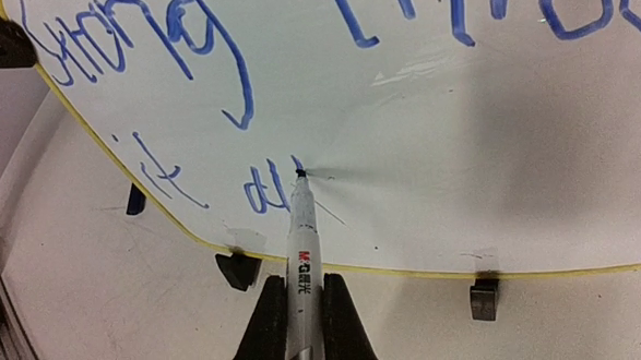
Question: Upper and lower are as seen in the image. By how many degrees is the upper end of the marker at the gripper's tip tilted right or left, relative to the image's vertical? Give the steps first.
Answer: Ends: upper (301,169); lower (306,359)
Result: Left by 2°.

